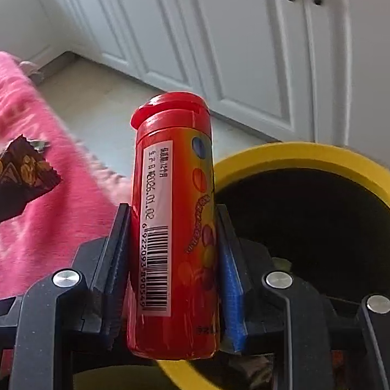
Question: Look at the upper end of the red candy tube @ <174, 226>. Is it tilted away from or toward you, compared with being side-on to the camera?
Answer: away from me

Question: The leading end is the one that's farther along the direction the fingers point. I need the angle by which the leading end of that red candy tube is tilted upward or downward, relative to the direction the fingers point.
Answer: upward by 46°

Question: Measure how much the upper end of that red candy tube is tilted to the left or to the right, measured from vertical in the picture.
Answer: to the left by 1°

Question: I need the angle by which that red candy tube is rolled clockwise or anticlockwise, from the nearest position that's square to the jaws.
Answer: anticlockwise by 2°

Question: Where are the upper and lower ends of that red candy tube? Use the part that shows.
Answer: <171, 92> and <177, 359>

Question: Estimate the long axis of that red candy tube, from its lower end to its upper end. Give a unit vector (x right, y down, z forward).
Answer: (-0.05, -0.95, 0.32)

